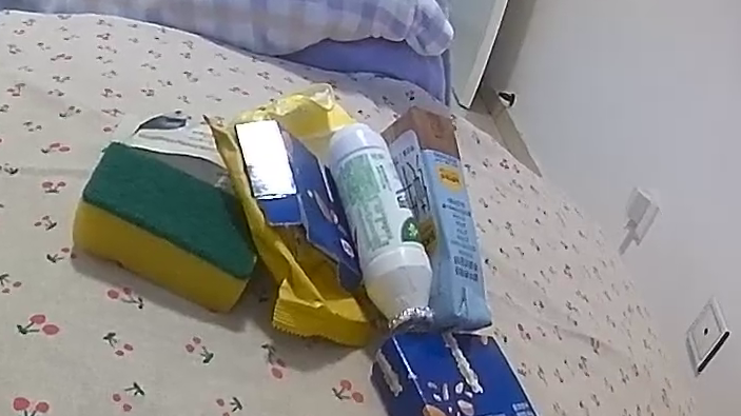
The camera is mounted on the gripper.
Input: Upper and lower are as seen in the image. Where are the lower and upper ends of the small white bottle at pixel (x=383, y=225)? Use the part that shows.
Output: (x=413, y=327) and (x=344, y=125)
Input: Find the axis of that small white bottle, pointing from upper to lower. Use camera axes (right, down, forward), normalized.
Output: [0.30, 0.82, -0.48]
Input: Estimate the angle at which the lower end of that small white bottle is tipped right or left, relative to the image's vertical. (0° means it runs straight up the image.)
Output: right by 19°
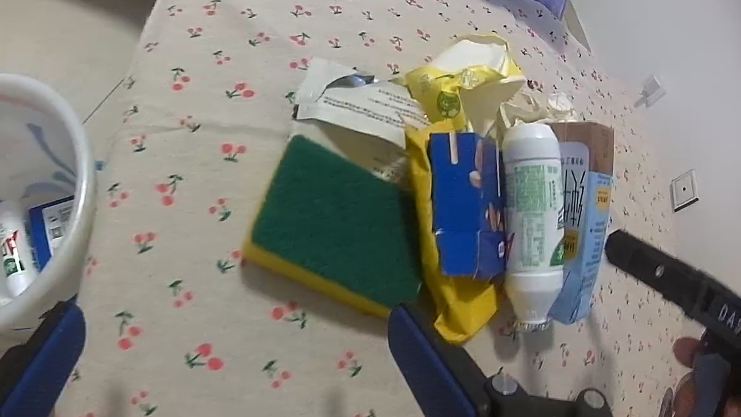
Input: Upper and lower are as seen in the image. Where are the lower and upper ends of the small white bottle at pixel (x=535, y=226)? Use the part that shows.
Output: (x=530, y=330) and (x=527, y=122)
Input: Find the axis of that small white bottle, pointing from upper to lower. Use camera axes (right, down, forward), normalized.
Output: [0.03, 1.00, -0.04]
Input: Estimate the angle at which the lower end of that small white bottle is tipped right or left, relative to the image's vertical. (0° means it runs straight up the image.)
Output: right by 1°
